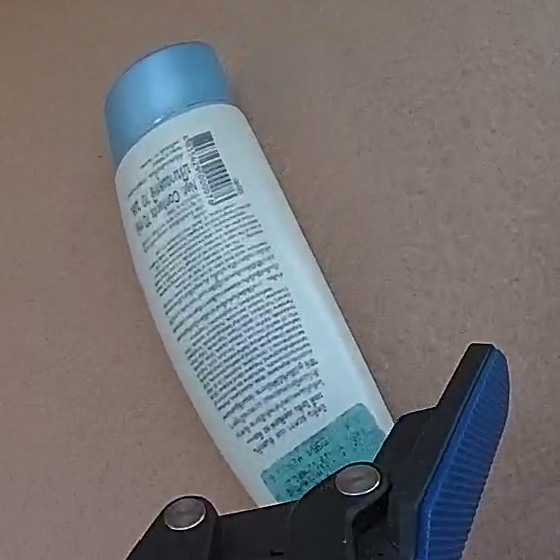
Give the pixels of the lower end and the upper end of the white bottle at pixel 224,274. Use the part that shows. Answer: 334,480 and 150,52
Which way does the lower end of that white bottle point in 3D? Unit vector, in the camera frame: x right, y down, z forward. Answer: x=0.42, y=0.83, z=-0.37
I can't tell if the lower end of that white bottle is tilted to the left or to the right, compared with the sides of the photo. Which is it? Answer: to the right
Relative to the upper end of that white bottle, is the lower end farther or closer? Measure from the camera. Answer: closer
